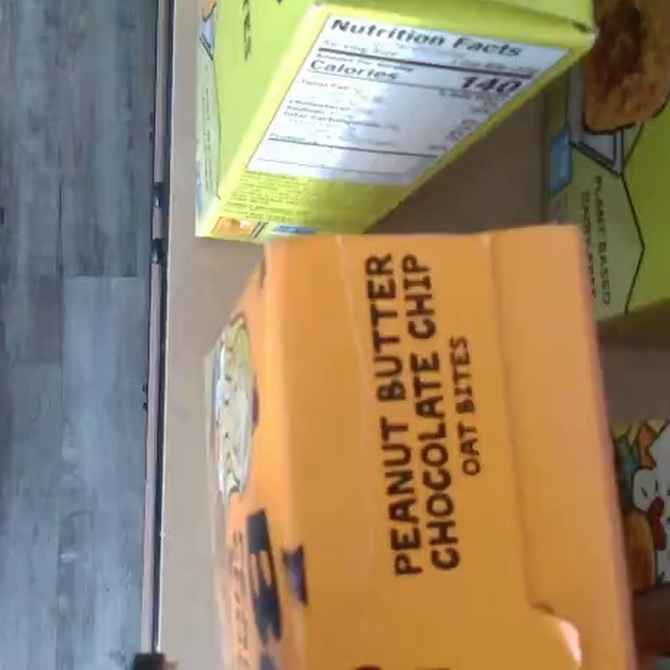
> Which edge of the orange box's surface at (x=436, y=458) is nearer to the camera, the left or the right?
Left
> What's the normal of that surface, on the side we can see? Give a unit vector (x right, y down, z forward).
x=0.19, y=-0.15, z=-0.97
